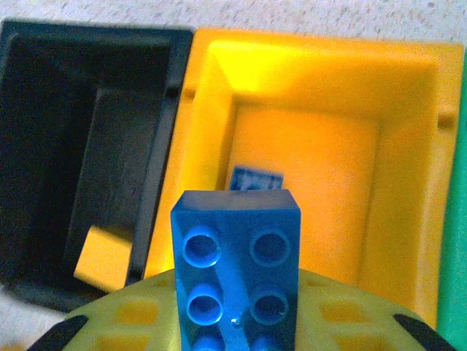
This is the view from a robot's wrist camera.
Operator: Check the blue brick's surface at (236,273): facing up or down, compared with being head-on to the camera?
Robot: down
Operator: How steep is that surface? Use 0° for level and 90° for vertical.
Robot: 22°
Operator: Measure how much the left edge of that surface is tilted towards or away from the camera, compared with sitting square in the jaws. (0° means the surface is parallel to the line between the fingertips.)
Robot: 0°
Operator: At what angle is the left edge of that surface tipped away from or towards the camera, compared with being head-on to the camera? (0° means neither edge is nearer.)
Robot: 0°
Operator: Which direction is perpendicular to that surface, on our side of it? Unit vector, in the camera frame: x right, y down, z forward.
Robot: x=-0.02, y=0.19, z=-0.98
